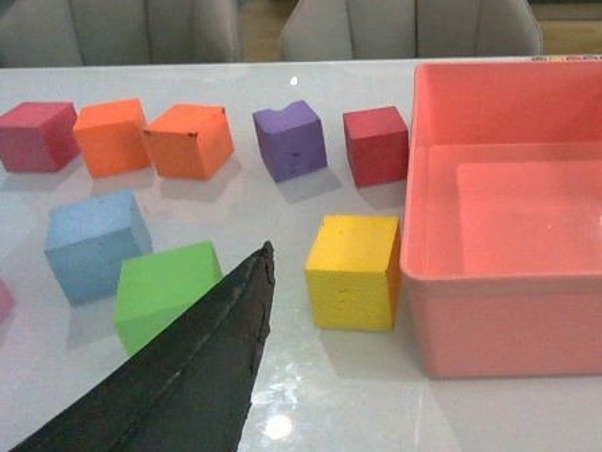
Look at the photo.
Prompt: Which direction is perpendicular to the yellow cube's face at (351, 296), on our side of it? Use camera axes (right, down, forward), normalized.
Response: x=-0.31, y=0.64, z=-0.70

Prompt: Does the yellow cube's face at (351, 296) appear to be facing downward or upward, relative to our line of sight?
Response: down

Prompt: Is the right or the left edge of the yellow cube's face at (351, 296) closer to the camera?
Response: right

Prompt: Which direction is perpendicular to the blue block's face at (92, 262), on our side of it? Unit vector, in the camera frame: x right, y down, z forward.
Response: x=0.28, y=0.59, z=-0.76

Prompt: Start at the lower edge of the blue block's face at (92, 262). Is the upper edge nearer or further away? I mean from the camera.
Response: nearer

